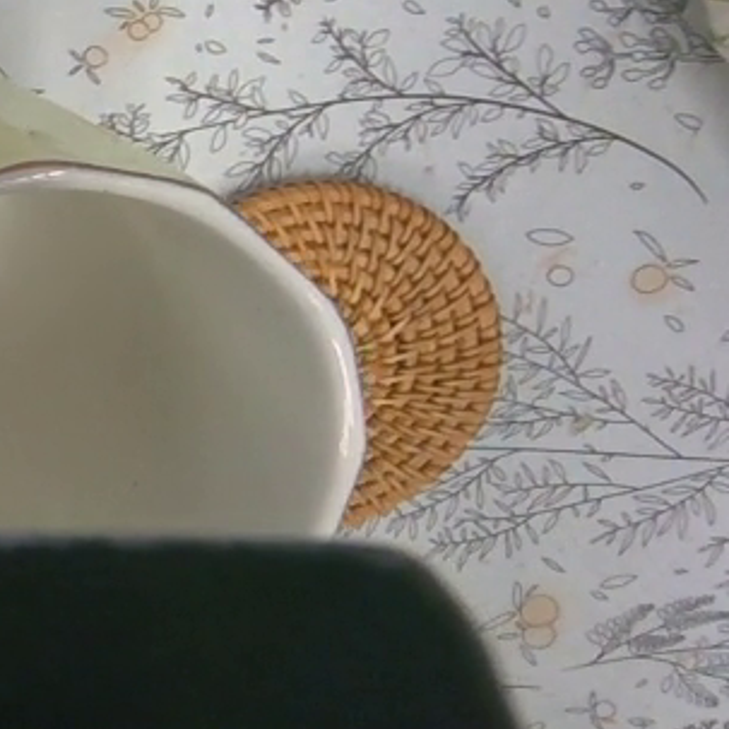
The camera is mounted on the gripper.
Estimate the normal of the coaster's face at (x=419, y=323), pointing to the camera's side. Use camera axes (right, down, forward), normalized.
(0.43, 0.29, -0.86)
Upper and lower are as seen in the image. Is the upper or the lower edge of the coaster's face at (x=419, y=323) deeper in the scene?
the lower edge
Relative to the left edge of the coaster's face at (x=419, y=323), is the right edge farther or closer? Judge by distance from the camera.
farther
